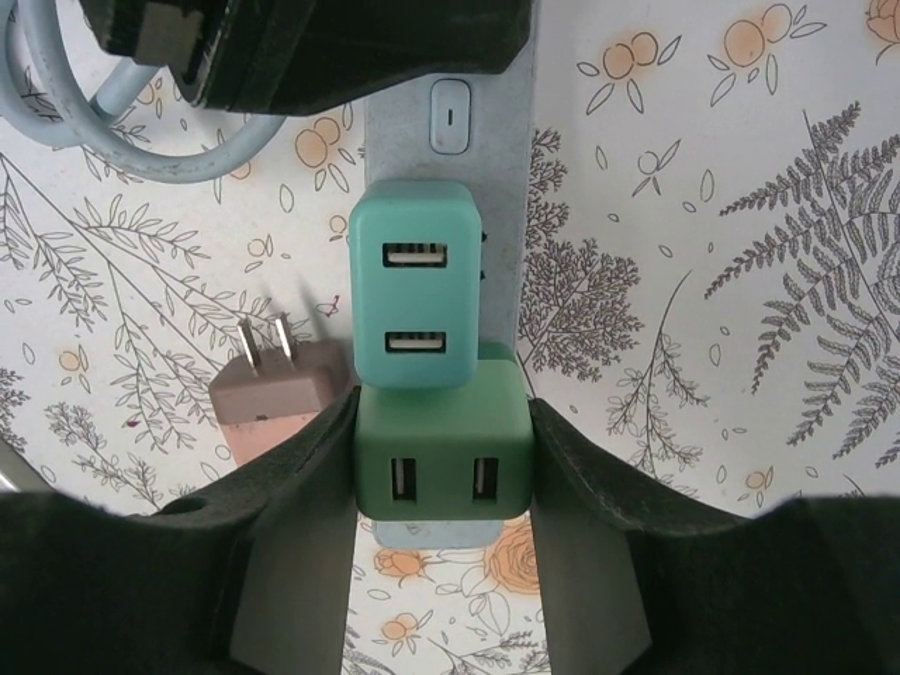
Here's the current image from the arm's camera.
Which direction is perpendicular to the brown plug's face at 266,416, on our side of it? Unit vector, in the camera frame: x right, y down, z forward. [-0.13, 0.31, -0.94]
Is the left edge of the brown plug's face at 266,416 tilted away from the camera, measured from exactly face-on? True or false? True.
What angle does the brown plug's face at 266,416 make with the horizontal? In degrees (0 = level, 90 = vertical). 8°.
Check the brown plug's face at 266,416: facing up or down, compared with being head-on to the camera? Down.
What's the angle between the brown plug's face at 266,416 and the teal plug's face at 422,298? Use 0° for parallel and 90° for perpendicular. 11°.
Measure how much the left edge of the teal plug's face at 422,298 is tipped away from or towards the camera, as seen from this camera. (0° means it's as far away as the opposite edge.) 1° towards.
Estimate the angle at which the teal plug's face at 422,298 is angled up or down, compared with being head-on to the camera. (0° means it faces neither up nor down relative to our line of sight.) 18° down.
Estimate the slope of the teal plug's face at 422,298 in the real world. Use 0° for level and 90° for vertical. 4°.
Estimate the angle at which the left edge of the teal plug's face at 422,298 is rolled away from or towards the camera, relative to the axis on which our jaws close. 4° towards.
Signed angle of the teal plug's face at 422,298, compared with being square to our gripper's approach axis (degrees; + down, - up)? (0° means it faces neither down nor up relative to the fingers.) -28
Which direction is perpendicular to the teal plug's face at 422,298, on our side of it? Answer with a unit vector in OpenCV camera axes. [0.06, 0.37, -0.93]
